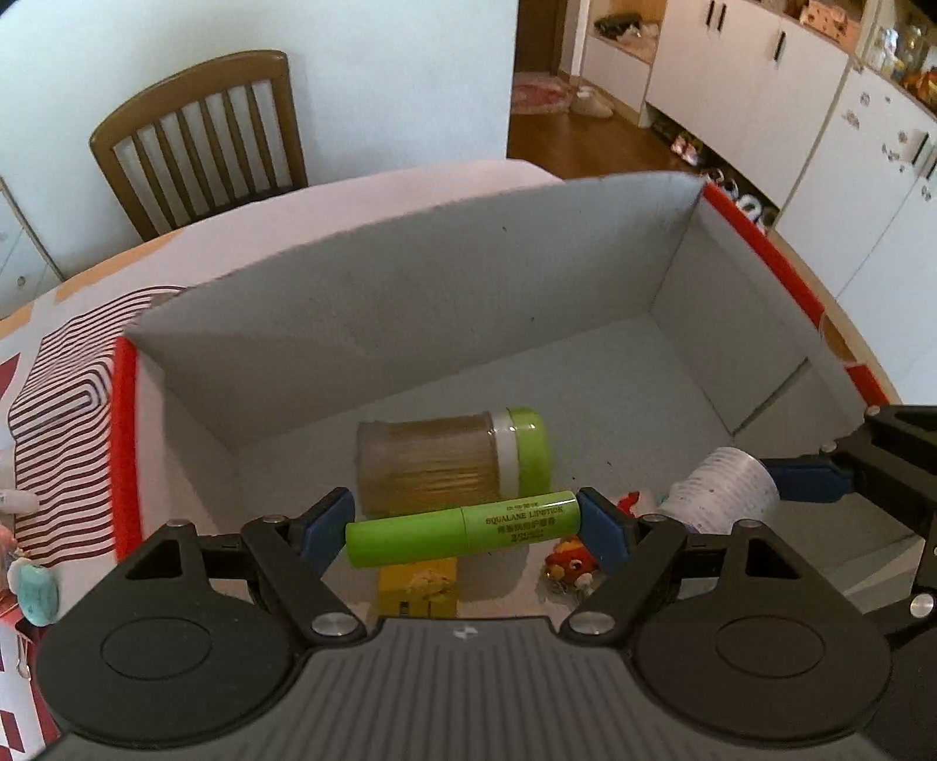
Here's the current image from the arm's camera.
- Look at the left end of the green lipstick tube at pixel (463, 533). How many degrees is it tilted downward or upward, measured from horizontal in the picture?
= down by 10°
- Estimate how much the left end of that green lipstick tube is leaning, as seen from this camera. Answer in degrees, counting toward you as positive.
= 4
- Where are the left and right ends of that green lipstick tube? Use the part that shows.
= (345, 550) and (580, 508)
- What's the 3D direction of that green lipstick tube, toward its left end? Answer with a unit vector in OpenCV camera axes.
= [-0.98, 0.14, -0.14]
